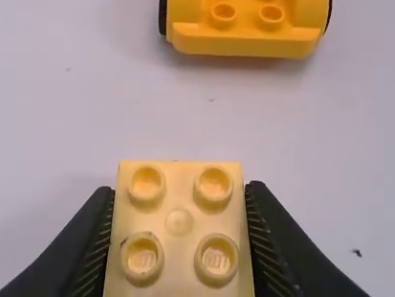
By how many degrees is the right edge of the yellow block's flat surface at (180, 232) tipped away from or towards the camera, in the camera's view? 1 deg away
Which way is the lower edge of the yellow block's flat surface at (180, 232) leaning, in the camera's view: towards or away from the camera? Towards
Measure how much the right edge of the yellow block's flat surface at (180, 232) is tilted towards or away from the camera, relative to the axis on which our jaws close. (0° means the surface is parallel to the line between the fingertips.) 1 deg away
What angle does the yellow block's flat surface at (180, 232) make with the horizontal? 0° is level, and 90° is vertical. 1 deg
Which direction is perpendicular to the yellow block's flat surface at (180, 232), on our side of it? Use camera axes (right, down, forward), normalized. (0.05, -0.47, -0.88)
